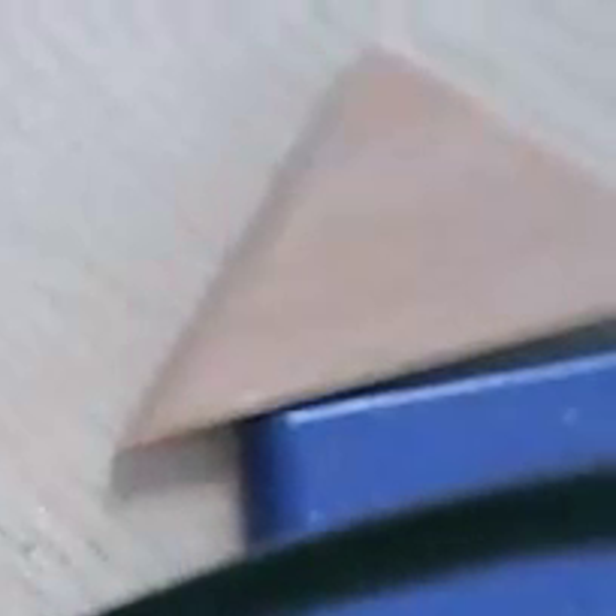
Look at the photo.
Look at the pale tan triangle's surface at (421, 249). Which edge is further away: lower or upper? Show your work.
Normal (right, down, forward): (0.37, -0.22, -0.90)
Result: the upper edge
